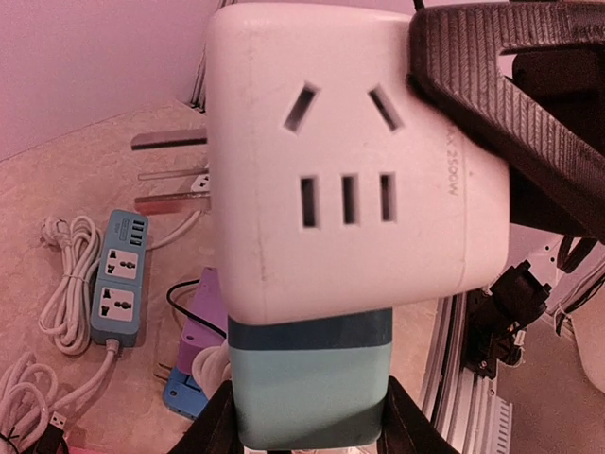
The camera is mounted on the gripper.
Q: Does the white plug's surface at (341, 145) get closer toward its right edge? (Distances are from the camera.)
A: Nope.
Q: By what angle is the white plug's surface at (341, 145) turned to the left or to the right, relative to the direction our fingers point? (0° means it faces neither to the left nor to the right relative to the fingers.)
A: 10° right.
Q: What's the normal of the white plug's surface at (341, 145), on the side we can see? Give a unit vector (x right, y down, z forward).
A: (0.16, 0.16, -0.97)
